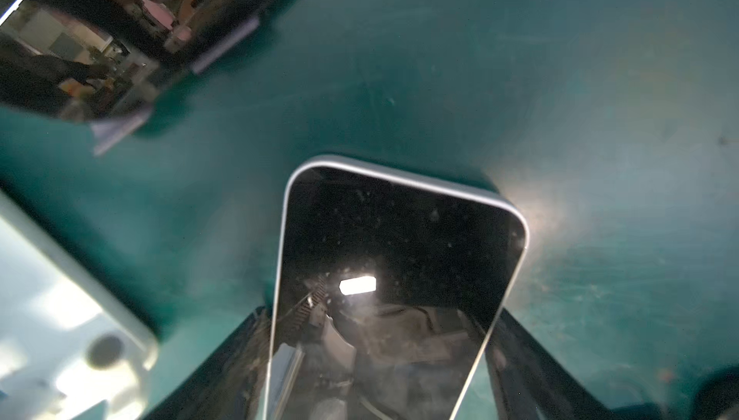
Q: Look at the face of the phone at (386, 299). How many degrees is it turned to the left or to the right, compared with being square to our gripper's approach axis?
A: 3 deg to the left
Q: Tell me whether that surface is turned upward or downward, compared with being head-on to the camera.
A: downward
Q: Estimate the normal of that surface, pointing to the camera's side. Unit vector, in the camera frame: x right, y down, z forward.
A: (-0.05, 0.38, -0.92)
